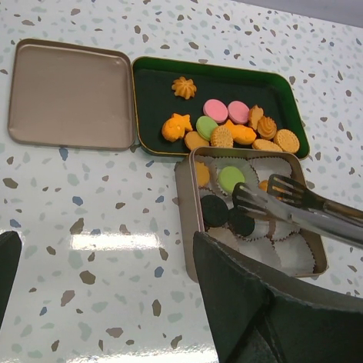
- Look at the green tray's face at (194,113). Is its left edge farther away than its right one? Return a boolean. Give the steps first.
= Normal (right, down, forward): x=0.41, y=-0.36, z=-0.84
Result: False
